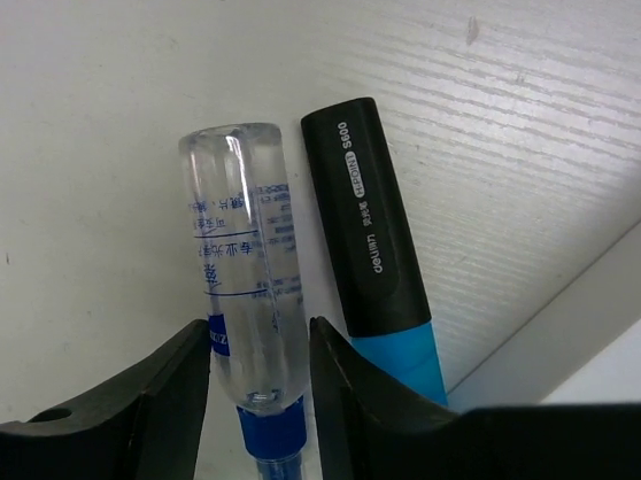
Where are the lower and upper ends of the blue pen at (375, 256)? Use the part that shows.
(411, 411) and (338, 104)
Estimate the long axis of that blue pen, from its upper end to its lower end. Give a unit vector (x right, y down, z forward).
(0.24, 0.97, 0.08)
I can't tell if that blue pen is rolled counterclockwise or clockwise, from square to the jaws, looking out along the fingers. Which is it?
counterclockwise
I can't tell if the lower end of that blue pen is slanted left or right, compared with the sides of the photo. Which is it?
right
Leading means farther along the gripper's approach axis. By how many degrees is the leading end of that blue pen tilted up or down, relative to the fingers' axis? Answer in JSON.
{"direction": "up", "degrees": 47}
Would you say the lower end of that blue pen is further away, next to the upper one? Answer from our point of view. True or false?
true
